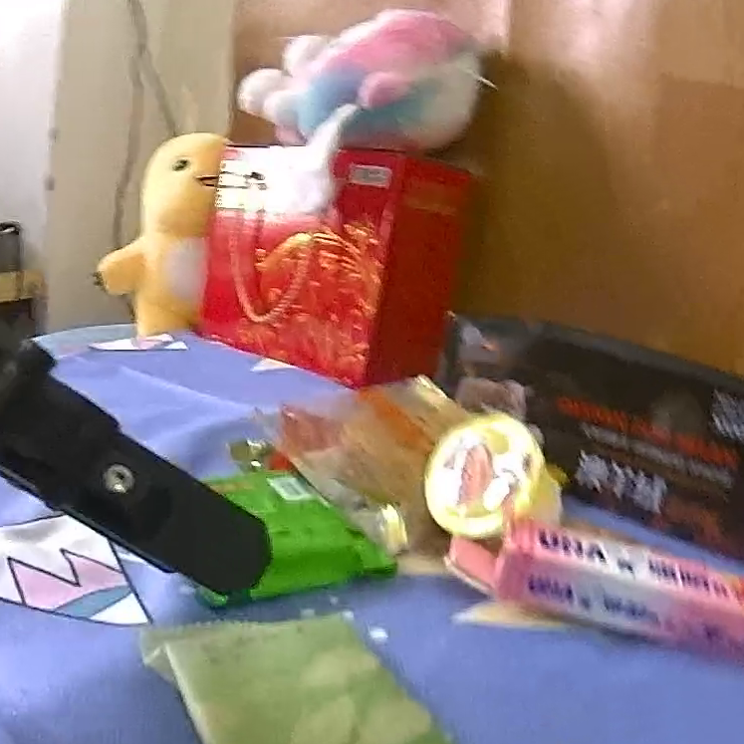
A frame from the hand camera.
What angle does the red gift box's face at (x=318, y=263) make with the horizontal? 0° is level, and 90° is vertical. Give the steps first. Normal (right, down, forward): x=-0.62, y=0.04, z=-0.78
Up: x=0.09, y=-0.97, z=-0.21
Result: 86 degrees.
